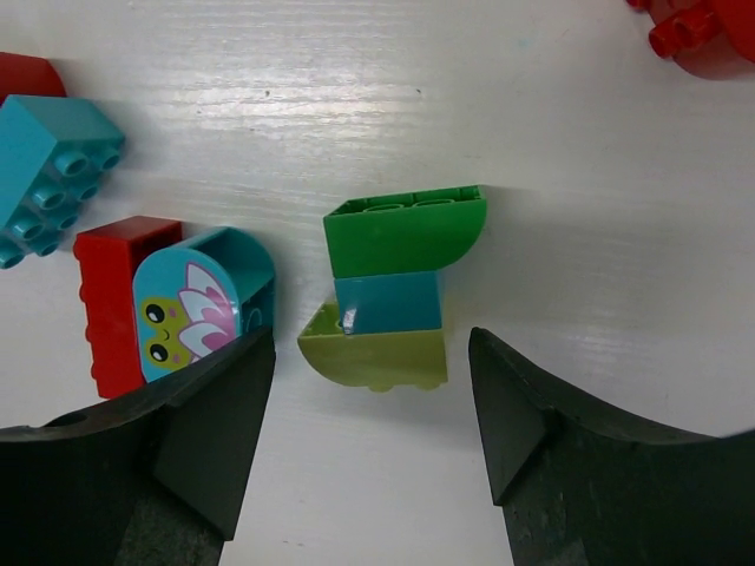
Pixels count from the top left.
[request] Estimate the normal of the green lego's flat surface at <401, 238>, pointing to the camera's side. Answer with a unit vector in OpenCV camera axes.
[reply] (-0.13, 0.33, -0.93)
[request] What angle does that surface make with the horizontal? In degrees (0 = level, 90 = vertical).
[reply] 2°.
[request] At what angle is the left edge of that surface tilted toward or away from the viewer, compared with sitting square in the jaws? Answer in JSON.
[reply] {"direction": "away", "degrees": 6}
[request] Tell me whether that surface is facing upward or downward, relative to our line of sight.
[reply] Down.
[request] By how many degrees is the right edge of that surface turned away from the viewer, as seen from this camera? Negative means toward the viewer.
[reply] -5
